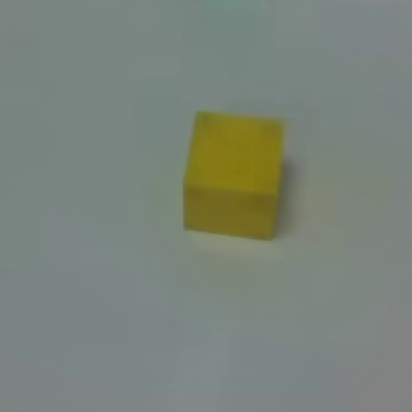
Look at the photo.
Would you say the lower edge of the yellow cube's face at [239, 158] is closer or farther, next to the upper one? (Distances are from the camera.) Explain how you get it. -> Normal (right, down, forward): x=0.03, y=-0.55, z=-0.83
Result: Closer.
